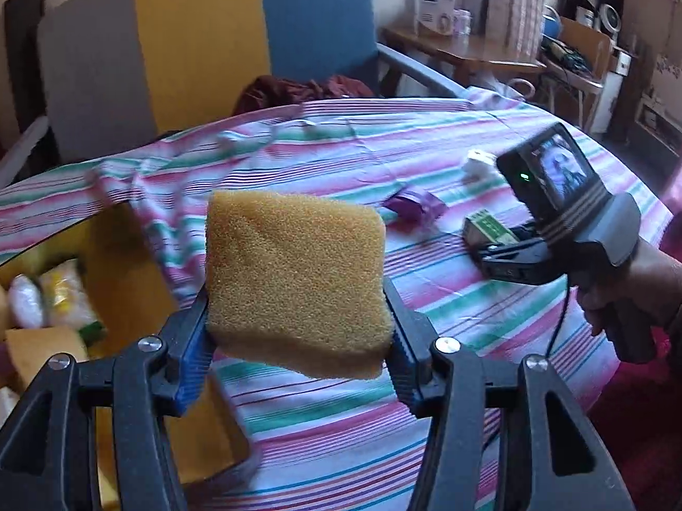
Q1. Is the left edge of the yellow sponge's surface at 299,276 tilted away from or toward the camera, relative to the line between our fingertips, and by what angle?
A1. Away from the camera by 3 degrees.

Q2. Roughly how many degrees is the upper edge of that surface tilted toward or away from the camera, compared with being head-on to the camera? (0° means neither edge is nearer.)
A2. Away from the camera by 17 degrees.

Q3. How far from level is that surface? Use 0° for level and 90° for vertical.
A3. 20 degrees.

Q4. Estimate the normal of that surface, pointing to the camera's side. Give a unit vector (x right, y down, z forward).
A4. (0.09, -0.36, -0.93)

